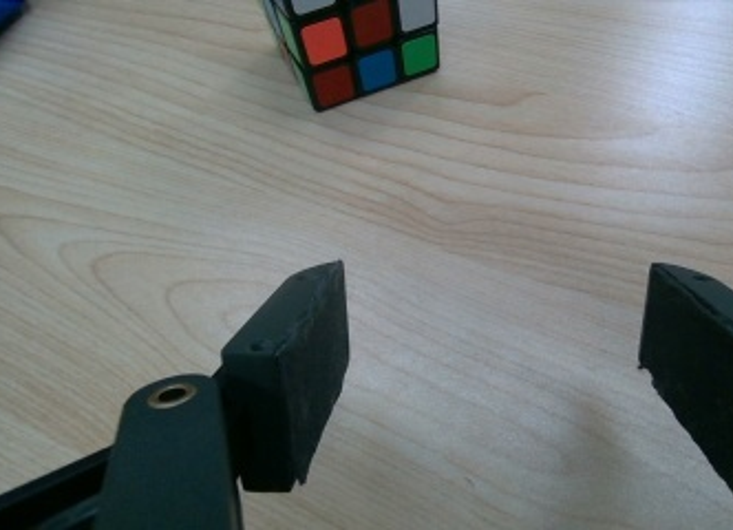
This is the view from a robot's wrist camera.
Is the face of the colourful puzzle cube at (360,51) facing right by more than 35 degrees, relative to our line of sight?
No
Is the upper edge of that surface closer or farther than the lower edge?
Closer
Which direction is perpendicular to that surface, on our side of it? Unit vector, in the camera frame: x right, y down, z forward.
x=0.38, y=0.72, z=-0.58
